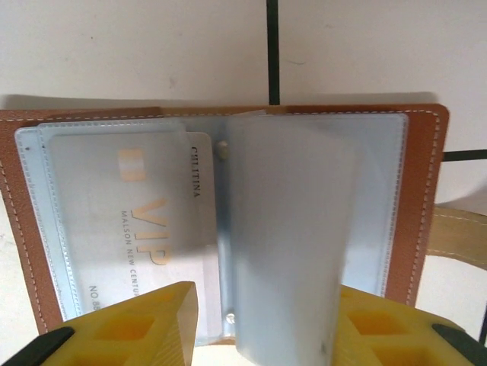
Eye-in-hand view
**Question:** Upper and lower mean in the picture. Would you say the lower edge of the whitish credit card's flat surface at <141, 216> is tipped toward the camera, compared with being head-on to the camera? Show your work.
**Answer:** Normal (right, down, forward): x=-0.01, y=0.28, z=-0.96
Result: No.

